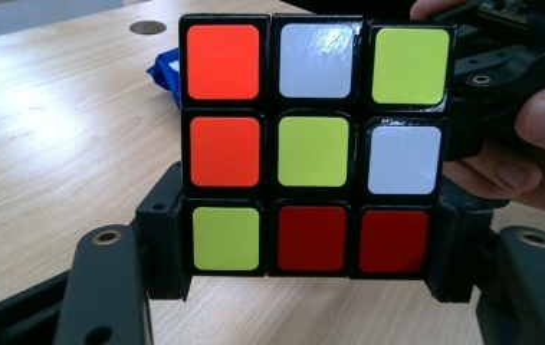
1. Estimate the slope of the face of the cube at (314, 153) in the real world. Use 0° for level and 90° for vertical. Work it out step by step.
Normal (right, down, forward): [-0.01, 0.24, -0.97]
Up: [0.12, -0.69, -0.71]
Result: 58 deg
